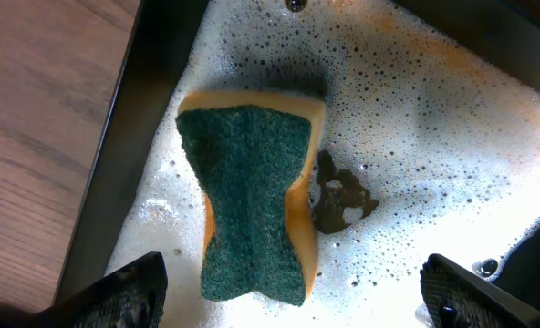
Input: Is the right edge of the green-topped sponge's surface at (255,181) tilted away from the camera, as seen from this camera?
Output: No
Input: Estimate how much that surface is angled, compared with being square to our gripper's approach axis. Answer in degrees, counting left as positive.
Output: 3
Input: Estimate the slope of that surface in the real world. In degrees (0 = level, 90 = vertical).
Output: 1 degree
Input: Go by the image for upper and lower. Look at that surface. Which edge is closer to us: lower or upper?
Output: The upper edge
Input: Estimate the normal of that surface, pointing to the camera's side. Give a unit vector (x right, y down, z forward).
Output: x=-0.13, y=0.35, z=-0.93
